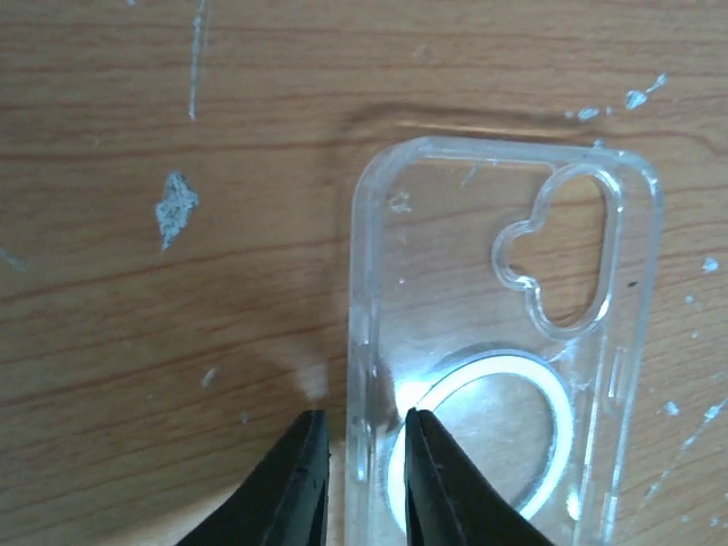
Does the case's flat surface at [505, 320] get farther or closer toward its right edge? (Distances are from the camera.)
farther
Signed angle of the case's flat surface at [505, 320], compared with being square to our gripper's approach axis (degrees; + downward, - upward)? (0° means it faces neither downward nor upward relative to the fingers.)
-14
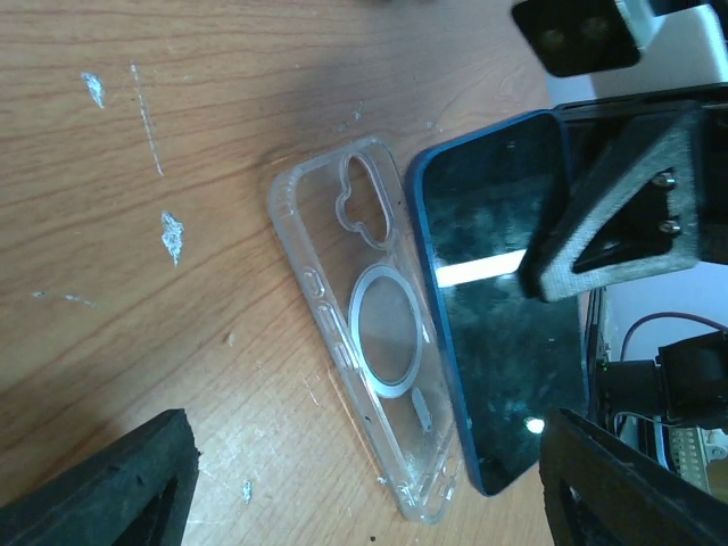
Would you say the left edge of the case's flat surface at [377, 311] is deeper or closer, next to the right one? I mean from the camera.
closer
